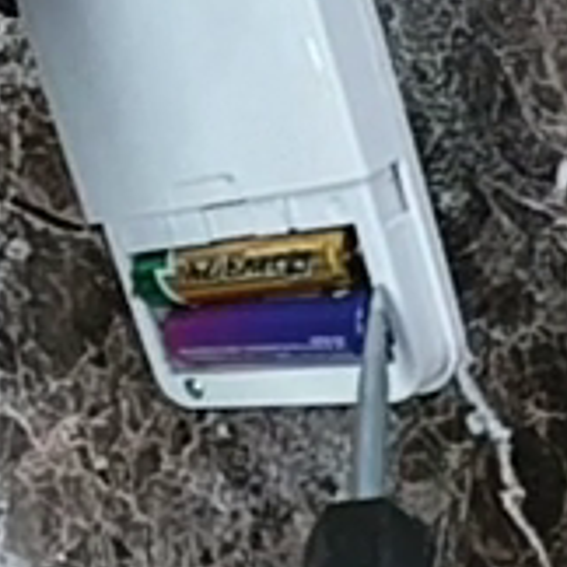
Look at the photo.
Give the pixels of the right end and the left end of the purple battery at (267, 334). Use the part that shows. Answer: (371, 327) and (163, 342)
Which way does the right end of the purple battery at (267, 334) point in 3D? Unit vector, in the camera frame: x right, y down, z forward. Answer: (0.80, -0.08, -0.59)
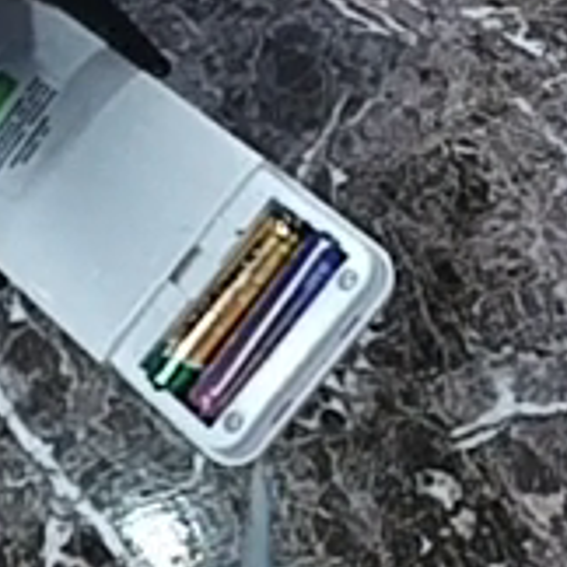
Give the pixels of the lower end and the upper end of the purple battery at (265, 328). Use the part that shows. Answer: (197, 415) and (333, 241)
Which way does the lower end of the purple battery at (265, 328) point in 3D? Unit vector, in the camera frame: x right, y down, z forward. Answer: (-0.62, 0.79, 0.00)
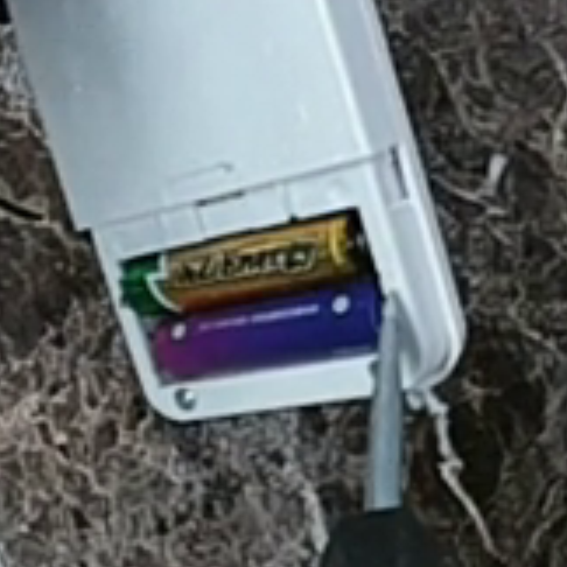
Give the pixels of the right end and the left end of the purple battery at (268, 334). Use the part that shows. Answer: (383, 314) and (154, 354)
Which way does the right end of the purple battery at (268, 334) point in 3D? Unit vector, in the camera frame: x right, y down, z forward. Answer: (0.84, -0.17, -0.52)
